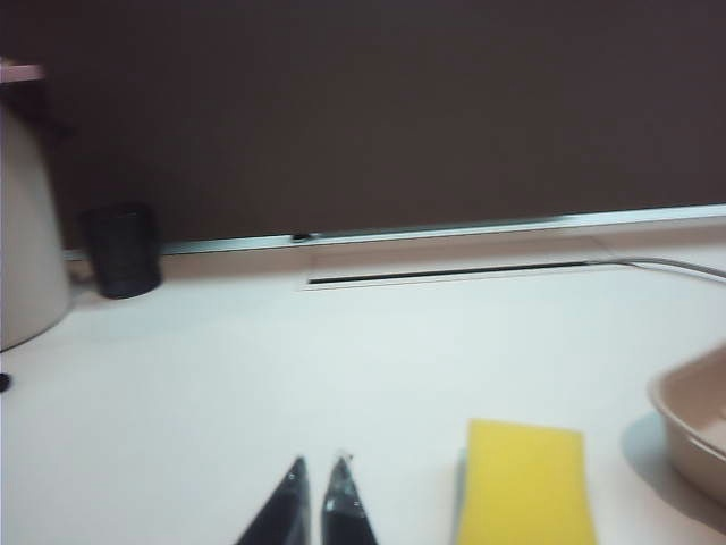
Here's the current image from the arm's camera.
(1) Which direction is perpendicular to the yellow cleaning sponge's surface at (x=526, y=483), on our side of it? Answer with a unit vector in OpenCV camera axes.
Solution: x=-0.10, y=-0.92, z=-0.38
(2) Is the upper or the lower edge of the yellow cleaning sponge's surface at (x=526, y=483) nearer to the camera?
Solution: the lower edge
